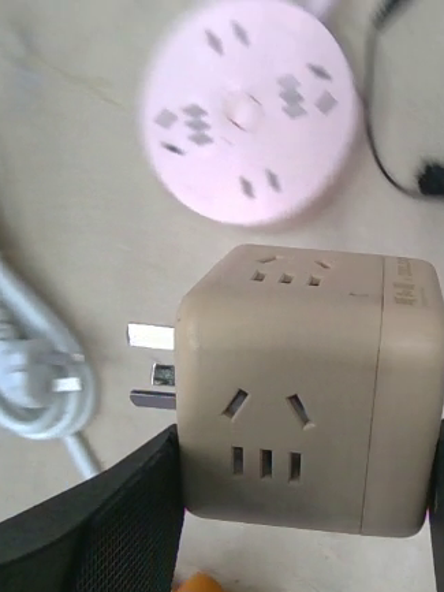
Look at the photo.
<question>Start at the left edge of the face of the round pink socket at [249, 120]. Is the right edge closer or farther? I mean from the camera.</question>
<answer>closer</answer>
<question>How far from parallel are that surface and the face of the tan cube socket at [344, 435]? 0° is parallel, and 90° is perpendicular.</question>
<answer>16 degrees</answer>
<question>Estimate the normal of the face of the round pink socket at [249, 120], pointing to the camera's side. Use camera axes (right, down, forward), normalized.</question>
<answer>[-0.38, 0.03, -0.92]</answer>
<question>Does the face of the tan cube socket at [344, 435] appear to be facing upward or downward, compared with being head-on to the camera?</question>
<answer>down</answer>
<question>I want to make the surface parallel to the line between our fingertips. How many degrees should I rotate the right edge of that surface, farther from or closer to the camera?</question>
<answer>turn it 3 degrees farther from the camera</answer>
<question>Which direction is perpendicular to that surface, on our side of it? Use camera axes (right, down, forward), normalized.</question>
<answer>[-0.25, 0.27, -0.93]</answer>
